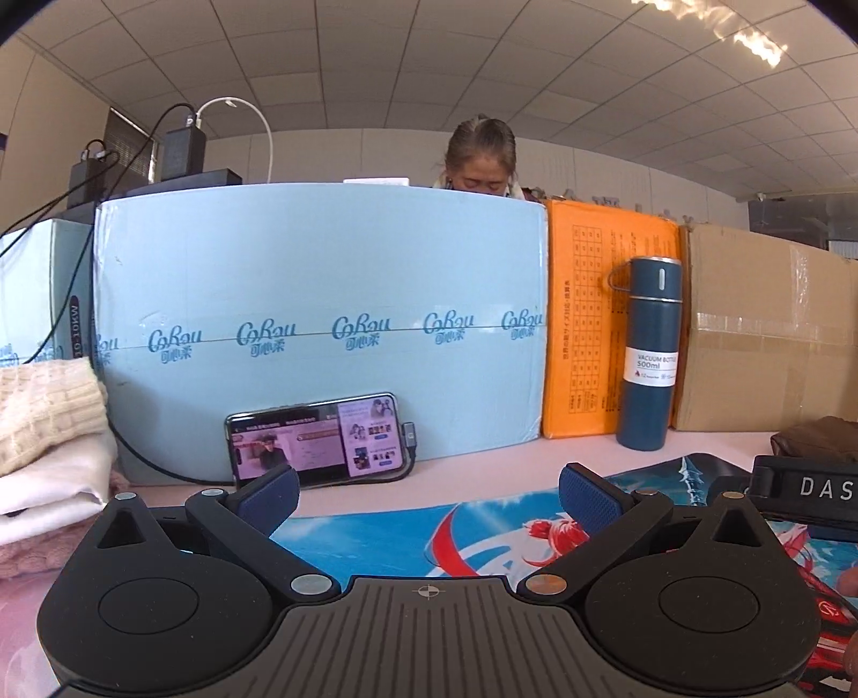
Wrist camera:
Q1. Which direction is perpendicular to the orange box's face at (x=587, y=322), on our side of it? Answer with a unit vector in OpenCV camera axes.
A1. x=0.03, y=0.05, z=-1.00

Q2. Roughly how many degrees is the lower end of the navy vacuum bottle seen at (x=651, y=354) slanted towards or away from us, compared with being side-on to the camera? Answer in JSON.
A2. {"direction": "away", "degrees": 3}

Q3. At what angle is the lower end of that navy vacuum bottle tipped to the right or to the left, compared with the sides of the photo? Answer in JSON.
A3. {"direction": "left", "degrees": 5}

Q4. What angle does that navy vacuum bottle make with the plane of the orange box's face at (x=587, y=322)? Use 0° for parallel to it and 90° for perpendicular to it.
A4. 2°

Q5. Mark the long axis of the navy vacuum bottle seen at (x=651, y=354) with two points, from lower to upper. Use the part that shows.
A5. (x=638, y=450) and (x=656, y=257)

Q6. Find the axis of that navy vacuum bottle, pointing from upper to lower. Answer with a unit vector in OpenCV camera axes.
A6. x=-0.05, y=0.99, z=0.09

